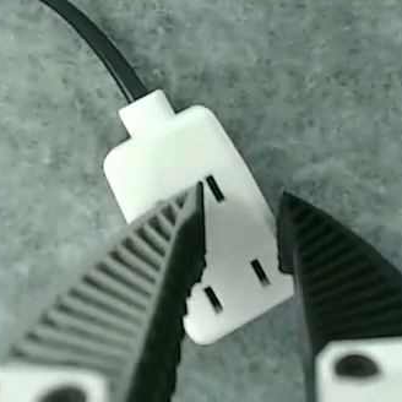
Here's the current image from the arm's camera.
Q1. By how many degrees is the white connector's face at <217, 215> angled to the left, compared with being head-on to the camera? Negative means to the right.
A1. 0

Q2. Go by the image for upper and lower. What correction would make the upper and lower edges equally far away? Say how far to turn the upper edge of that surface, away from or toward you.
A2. Turn it 11° away from me

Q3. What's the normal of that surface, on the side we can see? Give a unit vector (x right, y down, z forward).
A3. x=-0.03, y=0.16, z=-0.99

